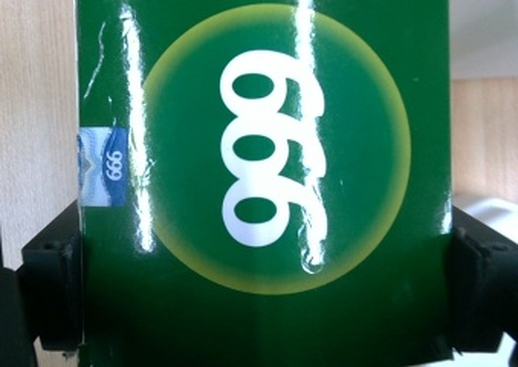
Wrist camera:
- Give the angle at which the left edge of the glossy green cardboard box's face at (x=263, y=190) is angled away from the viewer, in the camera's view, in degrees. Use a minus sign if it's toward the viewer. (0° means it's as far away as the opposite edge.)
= -7
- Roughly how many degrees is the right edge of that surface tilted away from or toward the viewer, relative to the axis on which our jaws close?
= away by 1 deg
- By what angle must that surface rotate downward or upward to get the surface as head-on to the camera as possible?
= turn it up by 4 deg
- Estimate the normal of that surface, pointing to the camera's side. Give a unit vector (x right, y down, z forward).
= [0.11, 0.05, -0.99]
